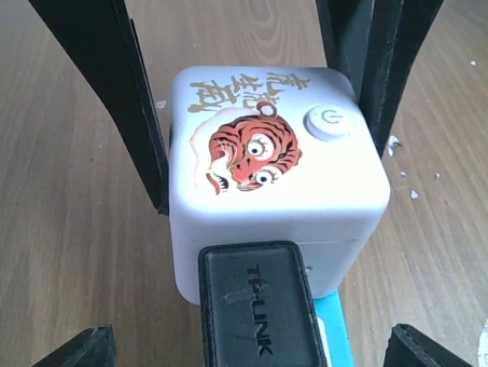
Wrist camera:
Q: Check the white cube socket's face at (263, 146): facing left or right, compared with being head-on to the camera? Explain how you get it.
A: Normal (right, down, forward): [0.08, -0.61, -0.79]
Result: right
